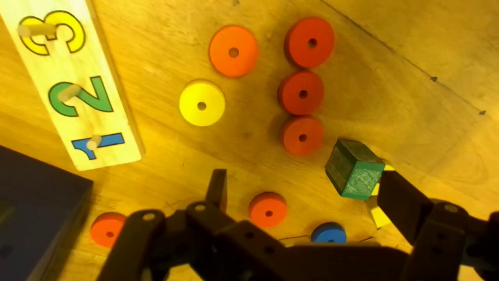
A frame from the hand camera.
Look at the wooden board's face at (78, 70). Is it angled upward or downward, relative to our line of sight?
downward

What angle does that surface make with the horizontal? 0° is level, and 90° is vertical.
1°

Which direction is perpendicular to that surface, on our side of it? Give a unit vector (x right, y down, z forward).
[0.12, 0.44, -0.89]

